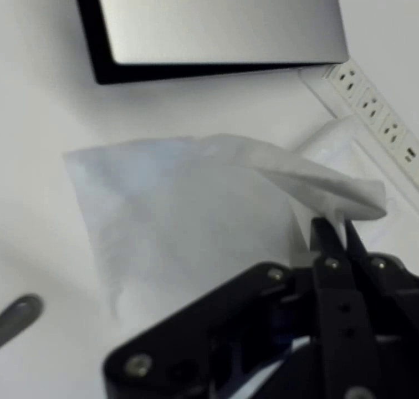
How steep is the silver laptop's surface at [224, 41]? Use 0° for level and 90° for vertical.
9°
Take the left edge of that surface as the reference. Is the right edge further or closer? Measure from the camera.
further
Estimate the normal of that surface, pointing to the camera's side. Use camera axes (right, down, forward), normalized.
[0.54, -0.03, -0.84]
